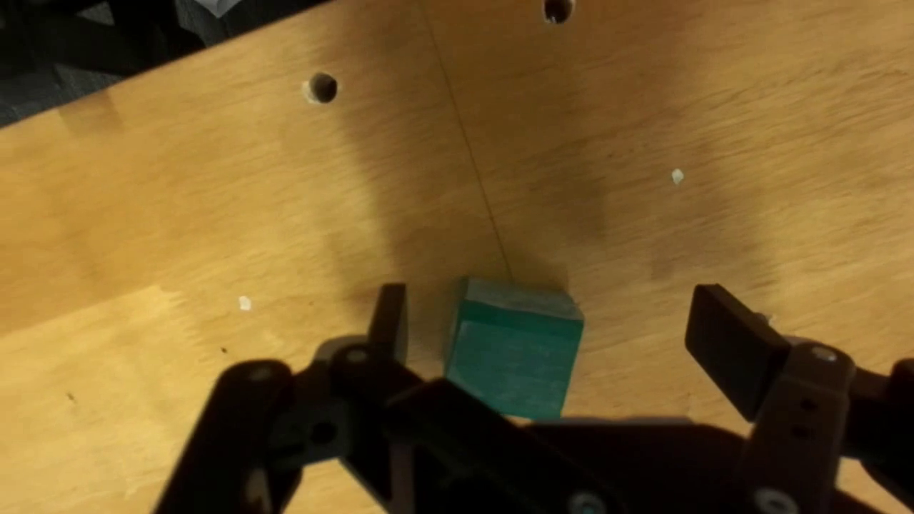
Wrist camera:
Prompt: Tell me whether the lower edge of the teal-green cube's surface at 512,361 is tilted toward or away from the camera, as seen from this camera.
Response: Away from the camera.

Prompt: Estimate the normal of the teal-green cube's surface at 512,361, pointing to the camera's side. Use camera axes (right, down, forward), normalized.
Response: [-0.01, 0.25, -0.97]

